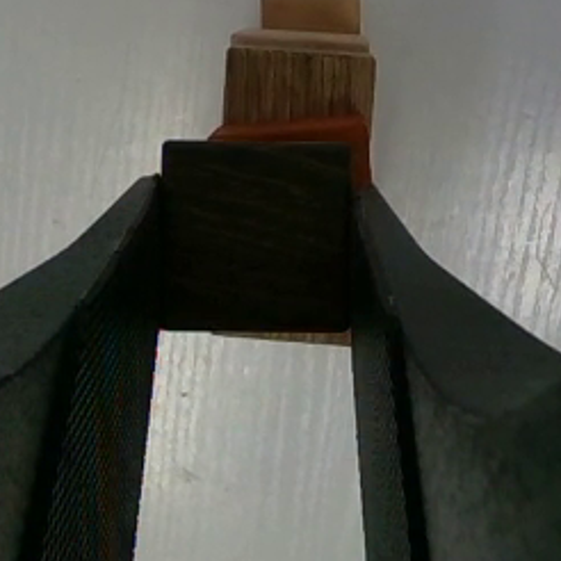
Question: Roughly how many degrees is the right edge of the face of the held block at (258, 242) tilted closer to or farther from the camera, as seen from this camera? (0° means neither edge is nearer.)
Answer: Closer by 3°.

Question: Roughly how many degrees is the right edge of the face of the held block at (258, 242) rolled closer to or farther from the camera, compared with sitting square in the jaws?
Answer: 0°.

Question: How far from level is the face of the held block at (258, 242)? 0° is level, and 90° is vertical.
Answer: 13°.

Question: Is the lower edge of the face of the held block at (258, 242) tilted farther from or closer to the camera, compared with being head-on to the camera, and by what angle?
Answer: Farther by 3°.

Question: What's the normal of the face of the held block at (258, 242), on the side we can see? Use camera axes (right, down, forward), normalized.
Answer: x=-0.02, y=0.10, z=-0.99

